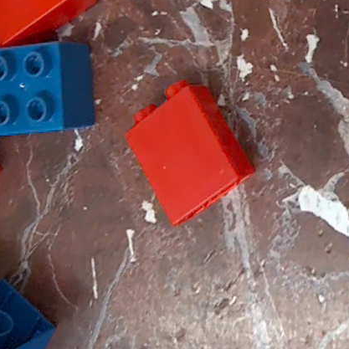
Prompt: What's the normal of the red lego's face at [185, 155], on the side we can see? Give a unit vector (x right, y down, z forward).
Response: (-0.50, 0.14, -0.86)

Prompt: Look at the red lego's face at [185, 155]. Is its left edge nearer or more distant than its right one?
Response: more distant

